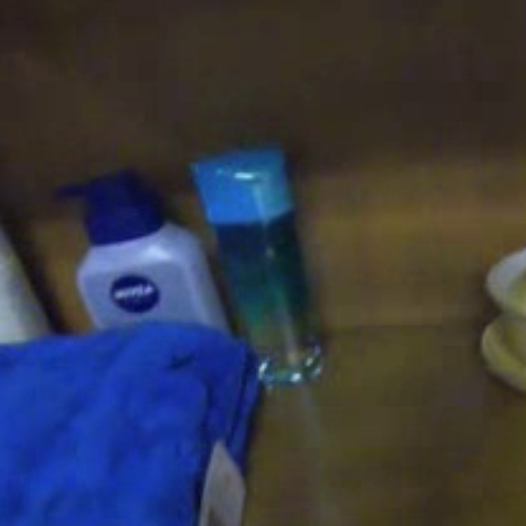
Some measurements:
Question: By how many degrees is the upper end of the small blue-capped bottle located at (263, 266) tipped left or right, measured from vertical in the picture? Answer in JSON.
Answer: {"direction": "left", "degrees": 14}

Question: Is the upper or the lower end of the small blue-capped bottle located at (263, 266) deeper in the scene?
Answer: the lower end

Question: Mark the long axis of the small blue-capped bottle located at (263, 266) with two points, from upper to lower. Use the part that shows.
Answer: (234, 150) and (293, 383)

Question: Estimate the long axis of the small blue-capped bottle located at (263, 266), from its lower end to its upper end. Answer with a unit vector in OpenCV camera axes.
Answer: [-0.20, -0.86, -0.47]

